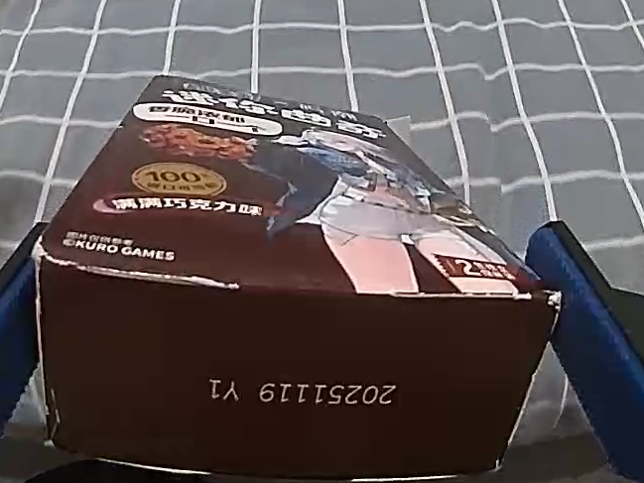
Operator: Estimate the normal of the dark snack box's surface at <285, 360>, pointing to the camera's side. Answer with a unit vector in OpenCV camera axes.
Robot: [0.12, 0.34, -0.93]
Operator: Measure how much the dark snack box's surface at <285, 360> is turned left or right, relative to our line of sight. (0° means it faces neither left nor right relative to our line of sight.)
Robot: 4° right.
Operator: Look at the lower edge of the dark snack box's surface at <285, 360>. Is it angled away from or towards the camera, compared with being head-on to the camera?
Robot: Away.
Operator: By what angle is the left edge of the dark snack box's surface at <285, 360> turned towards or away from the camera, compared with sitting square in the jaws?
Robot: 5° towards.
